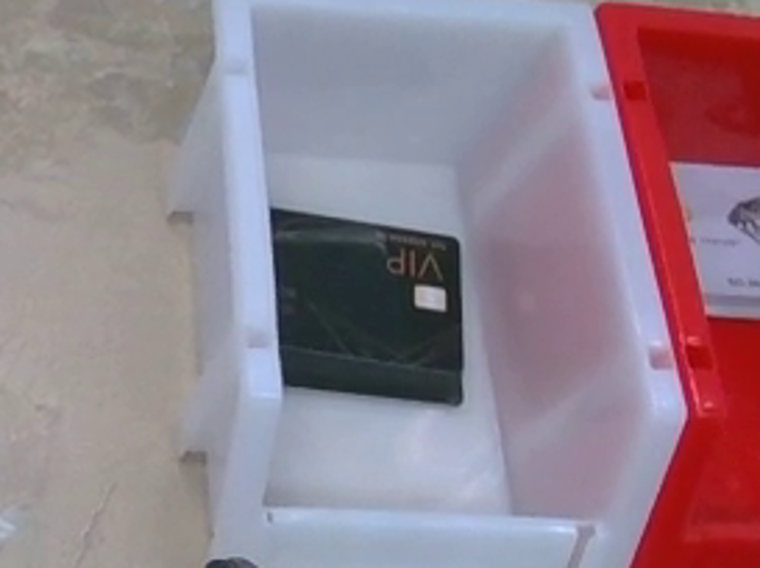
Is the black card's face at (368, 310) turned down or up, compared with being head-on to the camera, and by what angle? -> 29° up.
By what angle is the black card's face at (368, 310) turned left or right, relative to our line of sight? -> 23° right.
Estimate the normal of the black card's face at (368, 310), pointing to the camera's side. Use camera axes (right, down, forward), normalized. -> x=0.35, y=-0.47, z=-0.81
